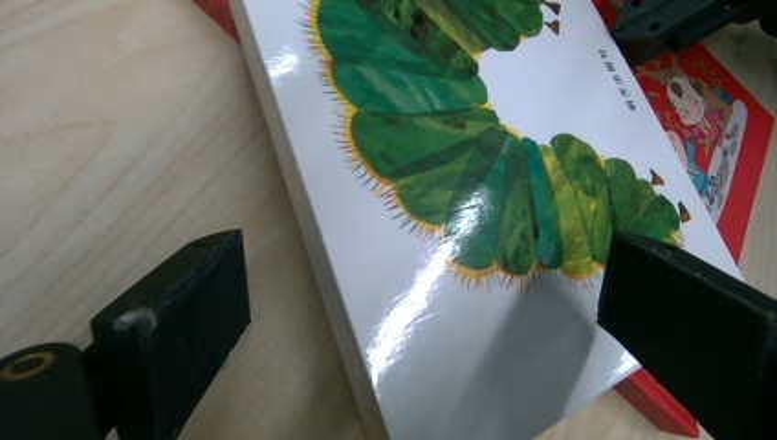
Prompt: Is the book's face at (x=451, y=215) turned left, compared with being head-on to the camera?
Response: No

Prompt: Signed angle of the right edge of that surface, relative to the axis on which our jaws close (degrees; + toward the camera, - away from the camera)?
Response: -20

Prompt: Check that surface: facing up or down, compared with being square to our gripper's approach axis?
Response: Up

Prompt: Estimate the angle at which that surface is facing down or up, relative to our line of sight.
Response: Up by 21°

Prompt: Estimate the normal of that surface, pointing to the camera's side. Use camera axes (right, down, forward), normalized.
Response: x=0.33, y=-0.31, z=-0.89

